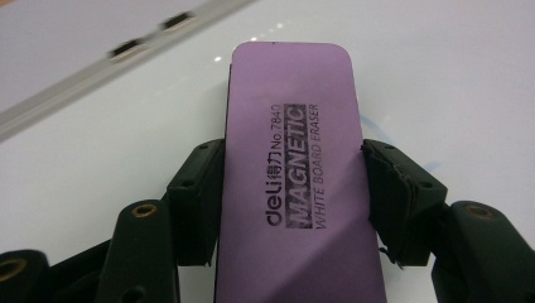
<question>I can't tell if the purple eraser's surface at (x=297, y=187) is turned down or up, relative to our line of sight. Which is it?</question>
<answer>up</answer>
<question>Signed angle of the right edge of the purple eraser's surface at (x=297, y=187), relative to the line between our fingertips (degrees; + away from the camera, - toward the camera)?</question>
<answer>2</answer>
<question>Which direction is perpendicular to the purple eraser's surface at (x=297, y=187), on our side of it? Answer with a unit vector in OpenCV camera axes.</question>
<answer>[0.03, -0.39, -0.92]</answer>
